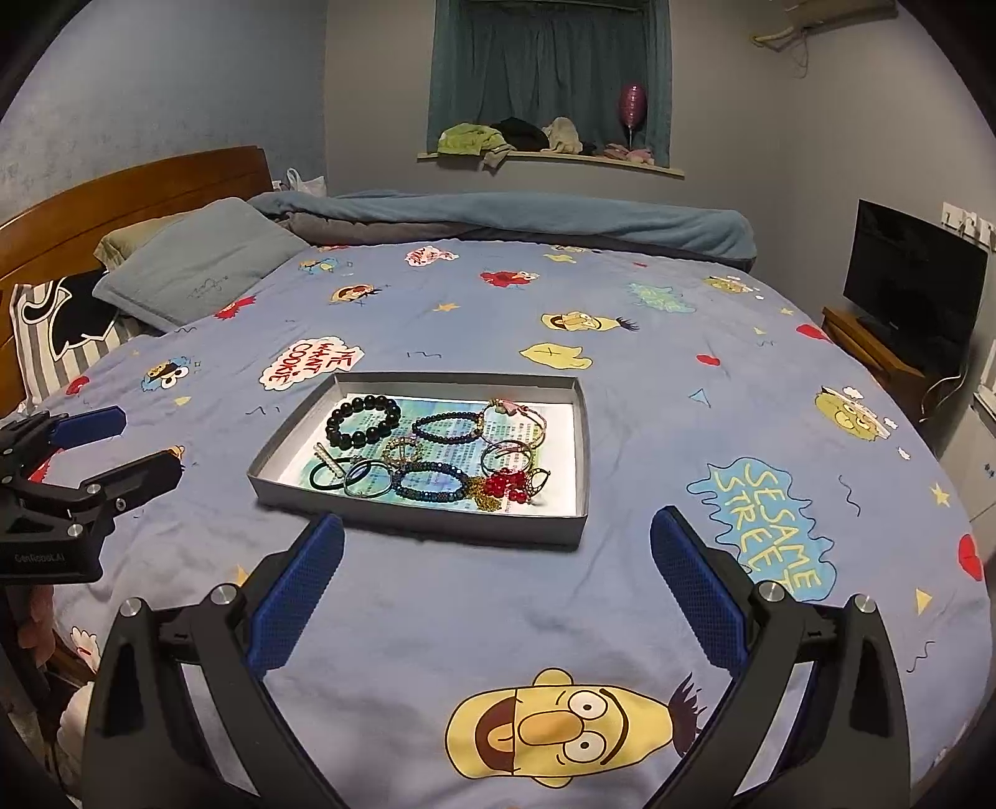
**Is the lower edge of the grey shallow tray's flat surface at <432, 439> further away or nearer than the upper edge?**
Nearer.

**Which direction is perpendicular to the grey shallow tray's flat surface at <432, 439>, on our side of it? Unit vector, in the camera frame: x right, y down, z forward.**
(-0.04, -0.83, -0.56)

